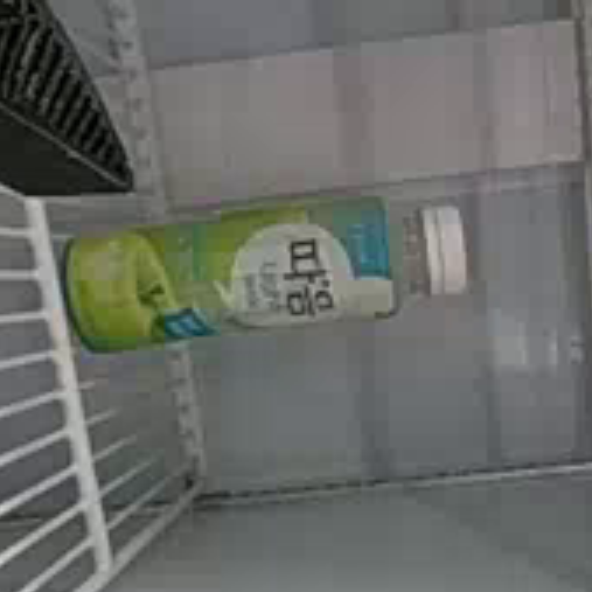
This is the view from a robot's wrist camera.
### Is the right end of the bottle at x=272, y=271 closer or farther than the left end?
closer

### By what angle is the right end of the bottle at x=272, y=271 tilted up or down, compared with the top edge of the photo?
up by 8°

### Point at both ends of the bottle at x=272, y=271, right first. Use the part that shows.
x=463, y=244 and x=66, y=301

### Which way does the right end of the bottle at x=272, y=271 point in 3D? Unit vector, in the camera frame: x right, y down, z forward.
x=0.98, y=-0.15, z=-0.14

